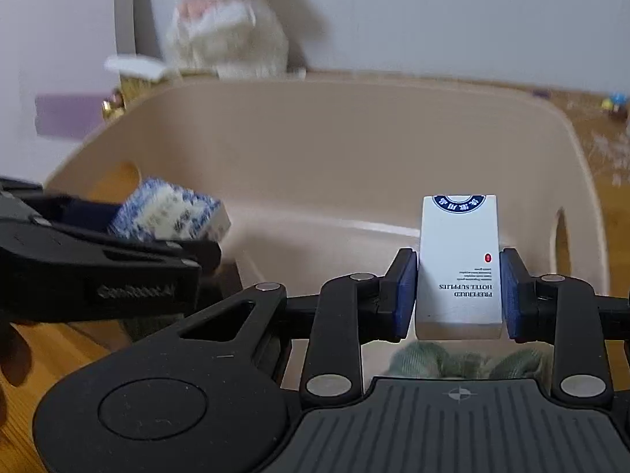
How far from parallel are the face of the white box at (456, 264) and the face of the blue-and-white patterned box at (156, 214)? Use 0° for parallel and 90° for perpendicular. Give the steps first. Normal (right, down, forward): [-0.24, -0.60, -0.77]
Other normal: [-0.16, -0.60, -0.79]
Result: 5°.
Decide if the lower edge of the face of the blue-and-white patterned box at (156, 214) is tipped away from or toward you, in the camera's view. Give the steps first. Normal (right, down, forward): [-0.16, -0.60, -0.79]
Result: Toward.
